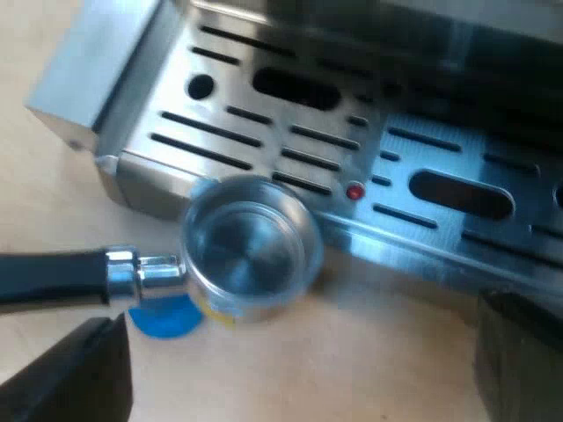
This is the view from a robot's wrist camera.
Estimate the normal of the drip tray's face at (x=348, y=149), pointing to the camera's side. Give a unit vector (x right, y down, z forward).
[-0.11, -0.33, -0.94]
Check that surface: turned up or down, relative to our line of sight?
up
